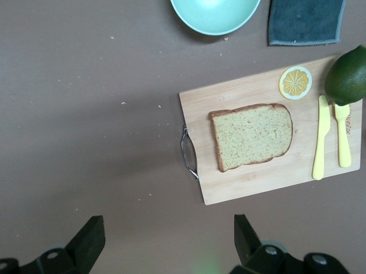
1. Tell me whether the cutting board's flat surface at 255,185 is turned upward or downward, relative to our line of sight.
Down.
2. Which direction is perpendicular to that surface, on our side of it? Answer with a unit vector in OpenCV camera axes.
x=0.04, y=0.30, z=-0.95
